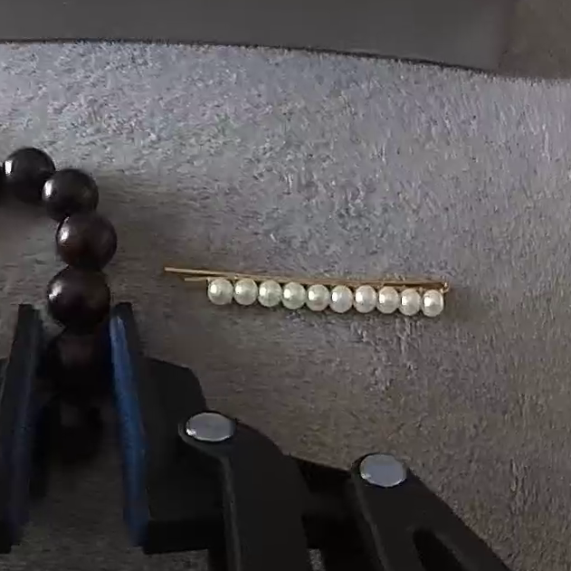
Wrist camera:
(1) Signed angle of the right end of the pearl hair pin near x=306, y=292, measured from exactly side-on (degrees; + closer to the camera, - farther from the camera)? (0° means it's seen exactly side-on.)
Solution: -5
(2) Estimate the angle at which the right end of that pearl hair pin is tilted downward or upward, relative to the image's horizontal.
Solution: downward by 4 degrees
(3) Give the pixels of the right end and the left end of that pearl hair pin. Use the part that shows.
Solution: x=448, y=299 and x=162, y=281
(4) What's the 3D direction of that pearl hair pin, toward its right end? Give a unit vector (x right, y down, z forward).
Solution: x=1.00, y=0.08, z=0.04
